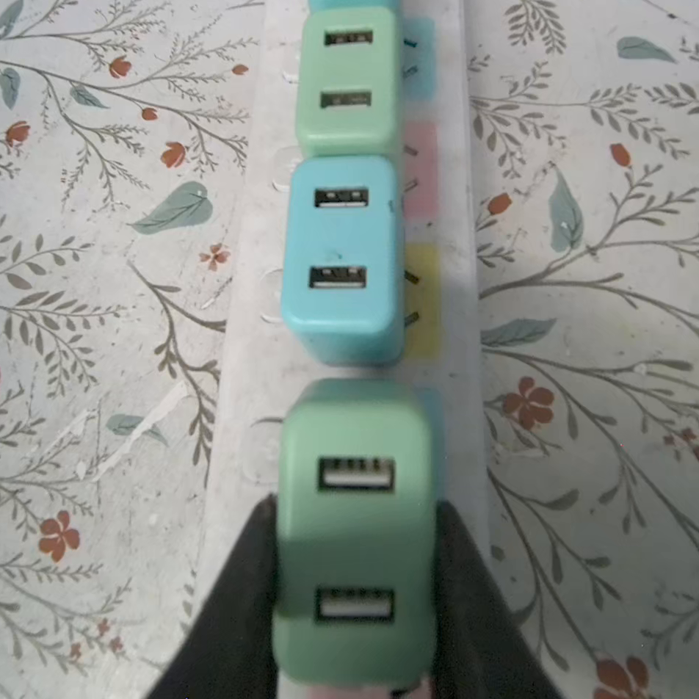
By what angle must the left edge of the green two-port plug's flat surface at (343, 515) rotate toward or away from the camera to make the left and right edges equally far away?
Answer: turn it toward the camera by 2 deg
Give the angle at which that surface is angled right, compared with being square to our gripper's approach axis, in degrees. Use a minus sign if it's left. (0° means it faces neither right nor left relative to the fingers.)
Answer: -2
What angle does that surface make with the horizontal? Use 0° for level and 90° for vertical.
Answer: 10 deg
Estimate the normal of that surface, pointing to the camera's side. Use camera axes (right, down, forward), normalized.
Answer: (-0.03, -0.02, -1.00)
